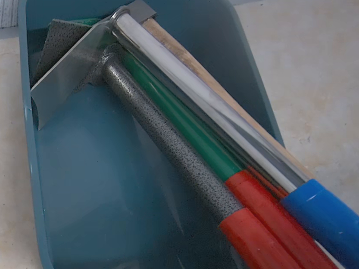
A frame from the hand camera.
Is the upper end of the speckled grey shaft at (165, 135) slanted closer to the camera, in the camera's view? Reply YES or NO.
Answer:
NO
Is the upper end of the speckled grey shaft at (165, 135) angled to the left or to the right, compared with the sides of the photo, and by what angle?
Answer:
left by 40°
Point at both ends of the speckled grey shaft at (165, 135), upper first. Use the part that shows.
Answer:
(102, 60) and (231, 215)
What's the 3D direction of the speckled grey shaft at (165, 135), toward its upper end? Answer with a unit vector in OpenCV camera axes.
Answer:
[-0.61, -0.71, 0.36]
